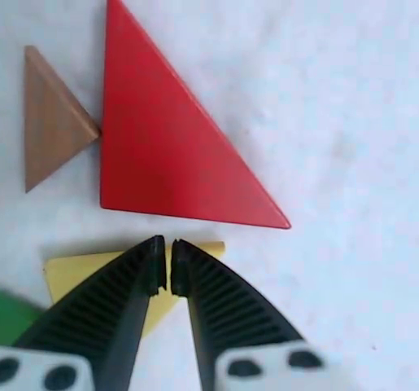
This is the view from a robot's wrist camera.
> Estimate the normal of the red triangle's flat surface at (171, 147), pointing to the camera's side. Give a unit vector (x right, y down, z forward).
[0.03, 0.34, -0.94]
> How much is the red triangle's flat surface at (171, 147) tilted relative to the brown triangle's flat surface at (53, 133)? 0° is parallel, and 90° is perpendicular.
4°
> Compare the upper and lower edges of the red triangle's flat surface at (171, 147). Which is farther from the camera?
lower
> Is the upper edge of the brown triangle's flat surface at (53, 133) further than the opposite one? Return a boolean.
false
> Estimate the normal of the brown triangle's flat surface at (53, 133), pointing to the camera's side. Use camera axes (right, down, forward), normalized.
[-0.04, 0.35, -0.93]
